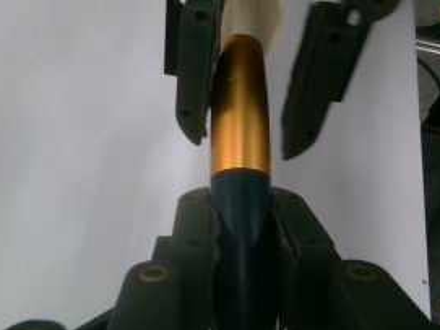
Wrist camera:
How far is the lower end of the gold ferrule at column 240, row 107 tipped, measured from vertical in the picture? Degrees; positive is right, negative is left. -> 0
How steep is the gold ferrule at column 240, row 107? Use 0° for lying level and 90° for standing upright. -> 3 degrees.
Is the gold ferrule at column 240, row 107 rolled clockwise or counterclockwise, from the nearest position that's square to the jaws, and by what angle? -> 3 degrees clockwise.
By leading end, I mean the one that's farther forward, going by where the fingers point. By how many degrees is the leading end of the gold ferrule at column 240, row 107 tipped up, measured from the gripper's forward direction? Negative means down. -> 53
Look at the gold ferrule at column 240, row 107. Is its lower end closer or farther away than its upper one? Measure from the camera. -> Closer.
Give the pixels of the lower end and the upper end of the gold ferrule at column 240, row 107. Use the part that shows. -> column 240, row 174 and column 240, row 35
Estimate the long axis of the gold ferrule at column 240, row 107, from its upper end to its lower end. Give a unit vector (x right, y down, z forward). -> [-0.02, 0.91, -0.41]
